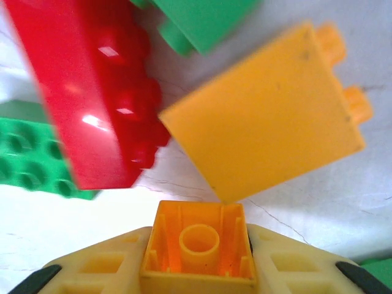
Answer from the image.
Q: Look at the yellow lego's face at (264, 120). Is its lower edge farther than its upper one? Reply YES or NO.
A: YES
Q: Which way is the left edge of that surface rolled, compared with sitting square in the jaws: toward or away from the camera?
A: away
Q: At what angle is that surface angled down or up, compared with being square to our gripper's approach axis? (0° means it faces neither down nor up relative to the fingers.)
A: 1 degree down
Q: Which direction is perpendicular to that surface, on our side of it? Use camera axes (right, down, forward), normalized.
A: (-0.18, 0.44, -0.88)
